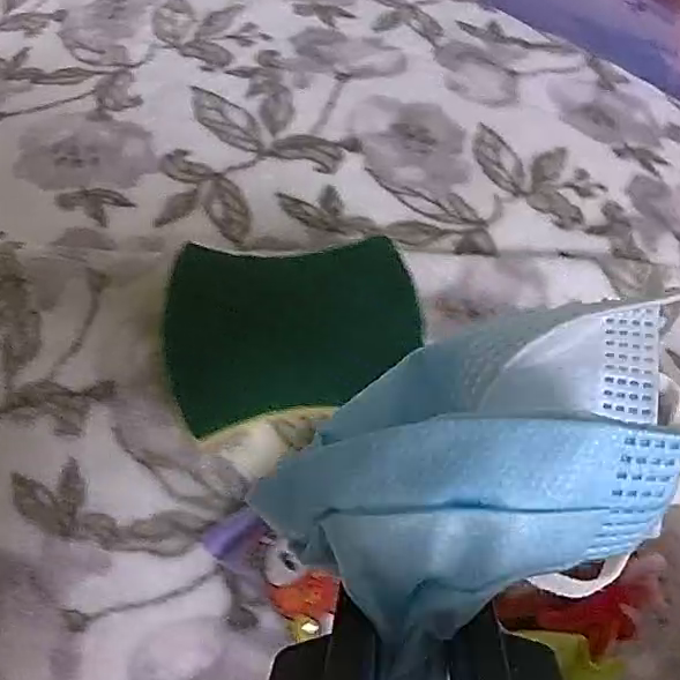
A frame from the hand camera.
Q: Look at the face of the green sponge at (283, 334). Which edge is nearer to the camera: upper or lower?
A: the lower edge
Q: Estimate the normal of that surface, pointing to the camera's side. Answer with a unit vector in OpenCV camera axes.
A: (0.15, -0.26, -0.95)
